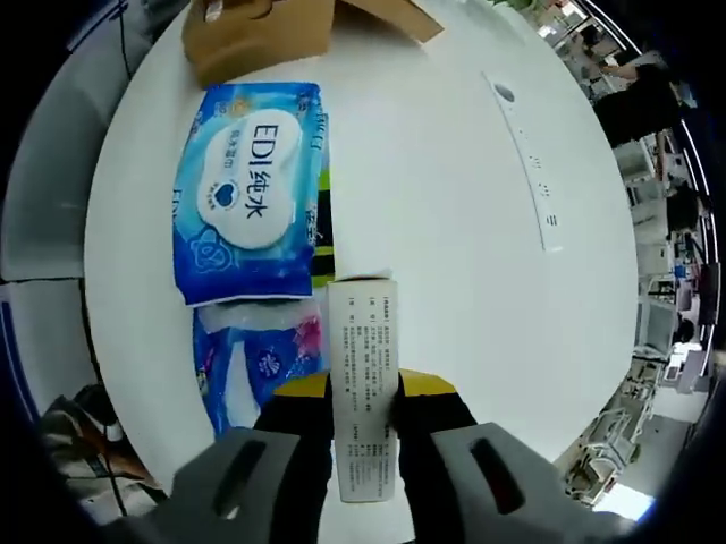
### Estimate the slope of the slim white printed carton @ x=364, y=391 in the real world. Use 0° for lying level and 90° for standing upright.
5°

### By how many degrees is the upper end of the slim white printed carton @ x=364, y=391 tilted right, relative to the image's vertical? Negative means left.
-2

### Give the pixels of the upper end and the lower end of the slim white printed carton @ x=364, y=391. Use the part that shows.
x=359, y=277 and x=369, y=502

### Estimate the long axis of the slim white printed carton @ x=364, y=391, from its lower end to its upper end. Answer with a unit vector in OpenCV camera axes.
(-0.03, -0.99, 0.12)

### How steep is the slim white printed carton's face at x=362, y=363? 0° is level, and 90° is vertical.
7°

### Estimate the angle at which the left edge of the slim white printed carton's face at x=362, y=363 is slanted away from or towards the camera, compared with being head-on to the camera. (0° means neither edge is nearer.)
5° towards

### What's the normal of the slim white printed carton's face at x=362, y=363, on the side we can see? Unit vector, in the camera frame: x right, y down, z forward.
(0.08, -0.11, -0.99)

